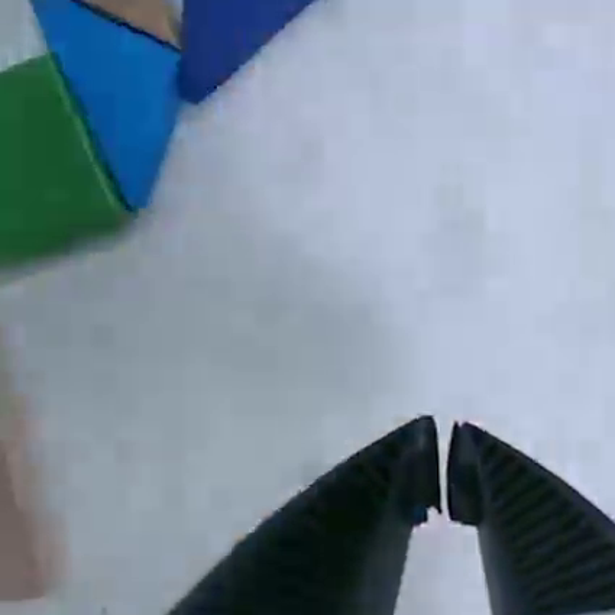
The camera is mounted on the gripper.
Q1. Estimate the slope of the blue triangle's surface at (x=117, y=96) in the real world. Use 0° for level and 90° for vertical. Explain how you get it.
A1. Normal (right, down, forward): [-0.22, 0.21, -0.95]
Up: [-0.24, 0.20, -0.95]
Result: 2°

